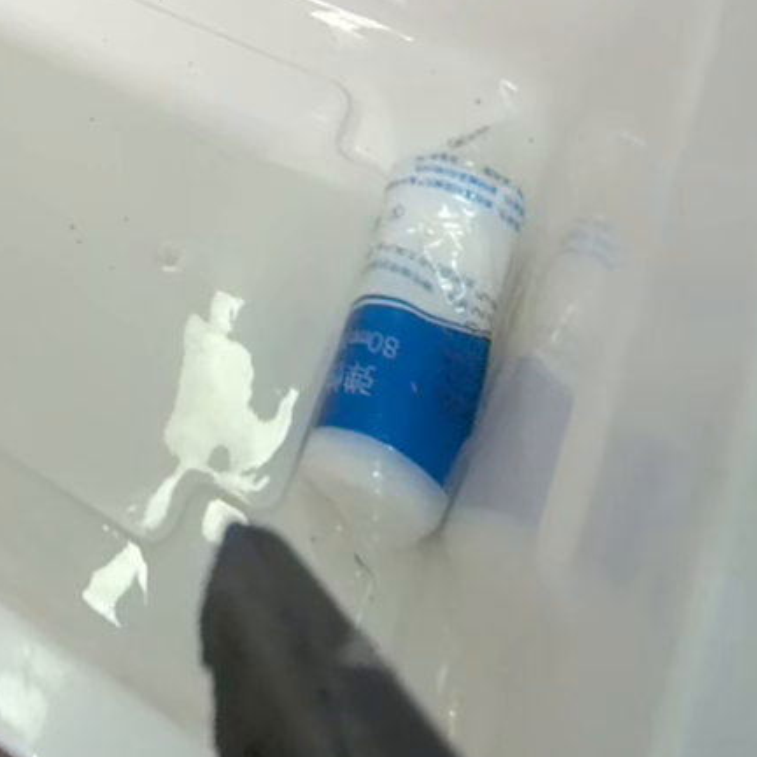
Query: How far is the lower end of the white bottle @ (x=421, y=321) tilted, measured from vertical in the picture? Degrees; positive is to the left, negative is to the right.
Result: 16
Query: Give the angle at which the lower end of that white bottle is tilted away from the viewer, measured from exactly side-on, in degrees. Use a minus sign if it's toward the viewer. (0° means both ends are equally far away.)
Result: -21
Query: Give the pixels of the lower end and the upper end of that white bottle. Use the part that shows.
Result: (x=355, y=548) and (x=485, y=105)
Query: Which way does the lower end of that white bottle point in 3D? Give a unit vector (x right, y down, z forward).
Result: (-0.34, 0.89, -0.30)
